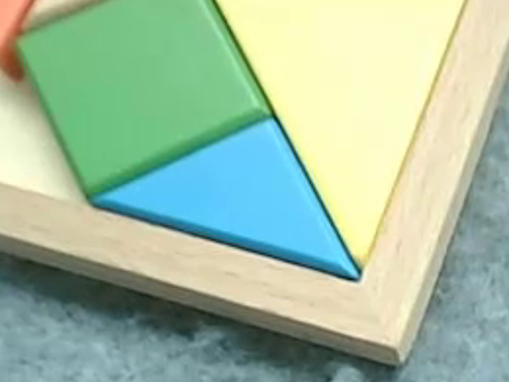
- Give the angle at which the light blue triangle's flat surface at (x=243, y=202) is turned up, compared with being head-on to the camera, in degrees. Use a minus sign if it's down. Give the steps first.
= Normal (right, down, forward): (-0.25, -0.50, -0.83)
Result: 30
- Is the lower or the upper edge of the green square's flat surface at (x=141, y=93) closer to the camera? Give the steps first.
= Normal (right, down, forward): (-0.25, -0.49, -0.84)
Result: Lower.
